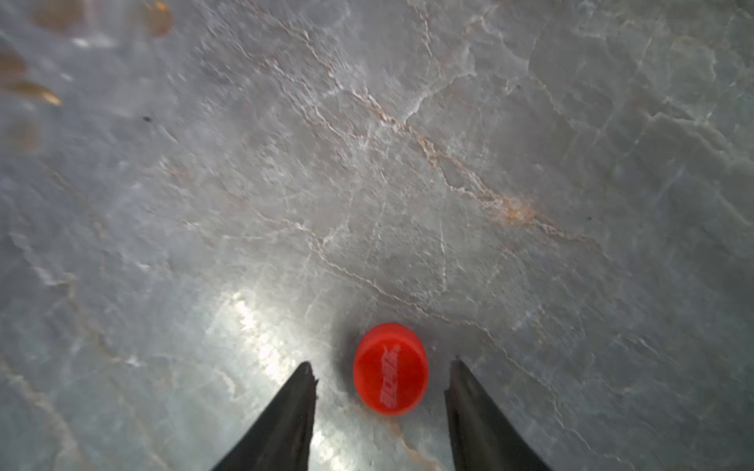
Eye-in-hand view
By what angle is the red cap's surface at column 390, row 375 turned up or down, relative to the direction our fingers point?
up by 35°
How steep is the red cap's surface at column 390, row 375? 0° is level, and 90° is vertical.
3°
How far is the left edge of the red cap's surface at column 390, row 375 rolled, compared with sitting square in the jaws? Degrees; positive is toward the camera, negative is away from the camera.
-2
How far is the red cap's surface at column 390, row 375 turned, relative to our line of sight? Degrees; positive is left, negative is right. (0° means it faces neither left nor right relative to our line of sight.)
0
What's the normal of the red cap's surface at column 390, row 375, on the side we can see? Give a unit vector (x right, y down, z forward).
x=-0.04, y=-0.12, z=-0.99
